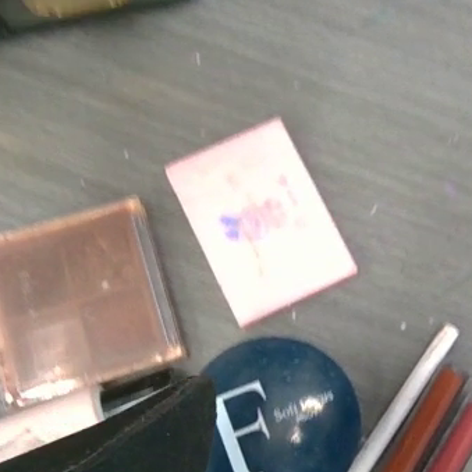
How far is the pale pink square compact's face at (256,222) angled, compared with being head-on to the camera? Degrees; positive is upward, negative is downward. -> 18
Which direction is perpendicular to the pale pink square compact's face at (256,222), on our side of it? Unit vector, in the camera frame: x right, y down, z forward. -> (-0.16, -0.29, -0.94)
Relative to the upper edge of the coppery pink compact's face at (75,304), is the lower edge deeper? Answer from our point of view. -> No.
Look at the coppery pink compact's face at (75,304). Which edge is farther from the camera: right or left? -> The left edge.
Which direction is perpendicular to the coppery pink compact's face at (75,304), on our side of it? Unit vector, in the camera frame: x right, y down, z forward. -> (-0.15, -0.28, -0.95)
